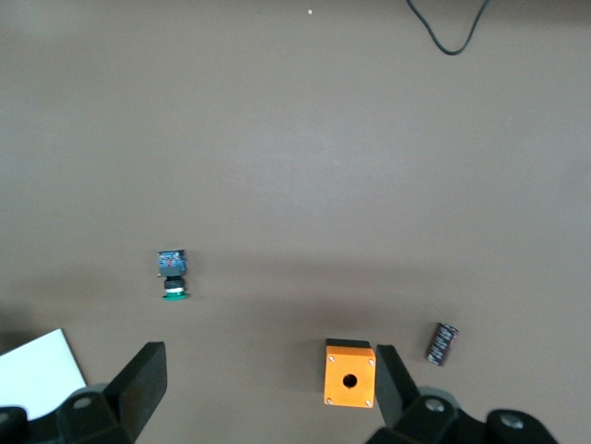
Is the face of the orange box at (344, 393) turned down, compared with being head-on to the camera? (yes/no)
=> Yes.
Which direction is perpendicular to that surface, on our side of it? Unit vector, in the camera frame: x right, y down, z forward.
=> x=-0.03, y=0.08, z=-1.00
